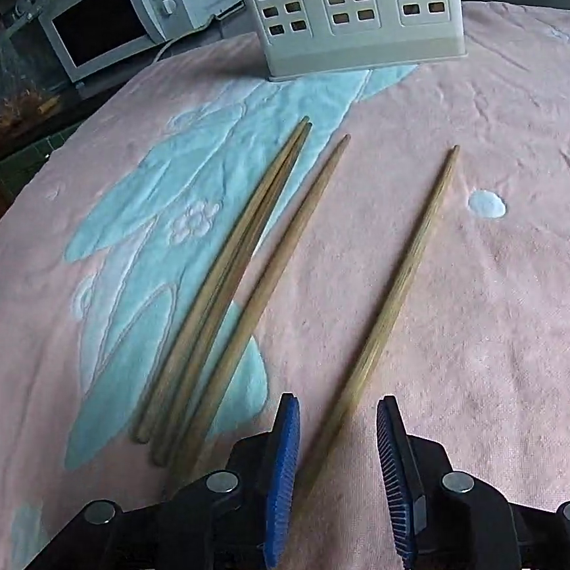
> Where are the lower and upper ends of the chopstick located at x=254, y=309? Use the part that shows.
x=172, y=487 and x=348, y=135
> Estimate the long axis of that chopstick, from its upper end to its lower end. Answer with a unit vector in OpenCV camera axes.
[-0.38, 0.78, -0.49]
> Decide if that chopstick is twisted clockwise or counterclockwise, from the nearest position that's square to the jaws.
clockwise
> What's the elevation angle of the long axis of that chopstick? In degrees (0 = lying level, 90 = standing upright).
0 deg
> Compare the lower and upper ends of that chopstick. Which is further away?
upper
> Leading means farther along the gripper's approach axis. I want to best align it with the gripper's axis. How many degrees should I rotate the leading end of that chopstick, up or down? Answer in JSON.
{"turn": "down", "degrees": 44}
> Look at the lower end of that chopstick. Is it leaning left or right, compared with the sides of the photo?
left
